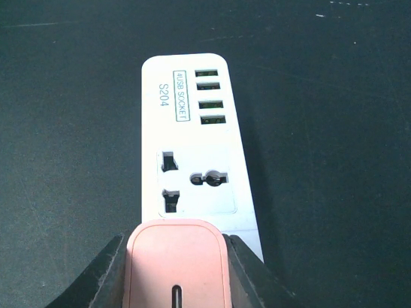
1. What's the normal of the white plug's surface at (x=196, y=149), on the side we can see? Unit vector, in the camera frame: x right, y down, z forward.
(0.07, -0.42, -0.91)
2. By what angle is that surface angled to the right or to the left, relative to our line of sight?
right by 3°
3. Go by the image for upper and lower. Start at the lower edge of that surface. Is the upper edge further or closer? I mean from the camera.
further
